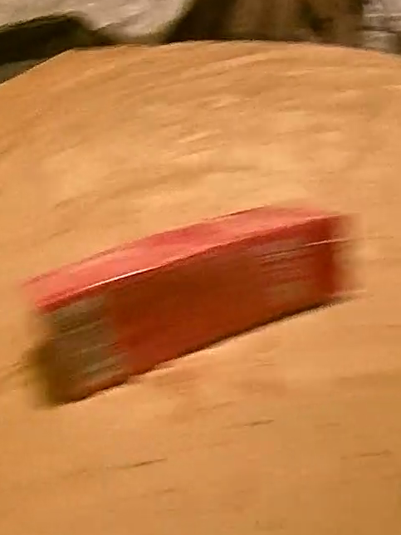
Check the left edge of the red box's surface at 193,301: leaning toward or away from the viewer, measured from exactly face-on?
Toward
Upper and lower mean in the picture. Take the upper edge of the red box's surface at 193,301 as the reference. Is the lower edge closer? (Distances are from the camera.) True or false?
False
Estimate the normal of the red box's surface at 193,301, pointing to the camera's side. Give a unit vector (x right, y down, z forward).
(0.41, 0.17, -0.89)
